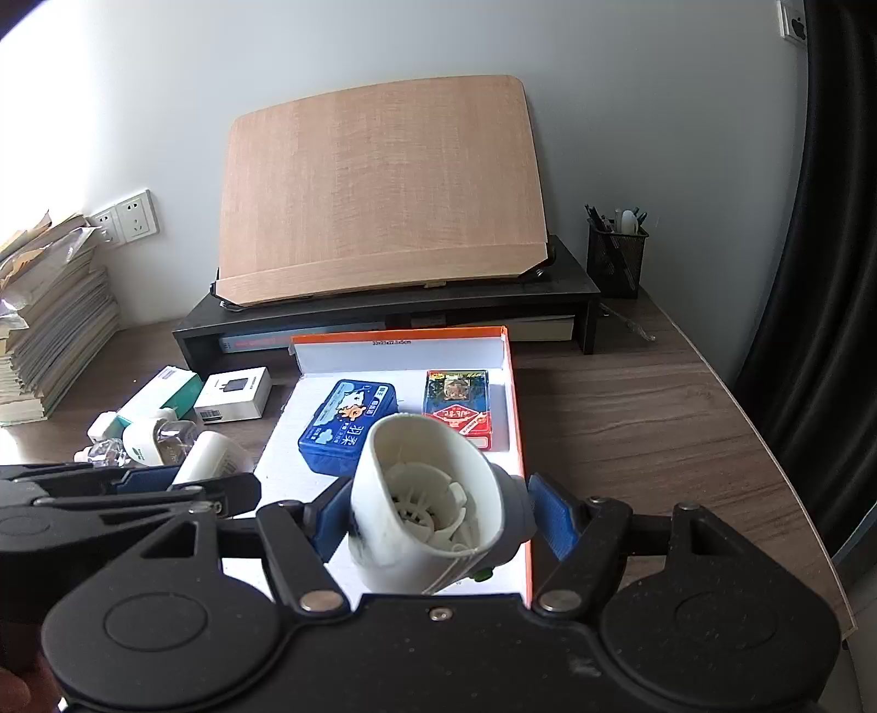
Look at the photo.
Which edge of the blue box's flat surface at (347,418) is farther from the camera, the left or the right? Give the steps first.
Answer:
Normal (right, down, forward): [-0.09, -0.83, -0.56]
Result: Left.
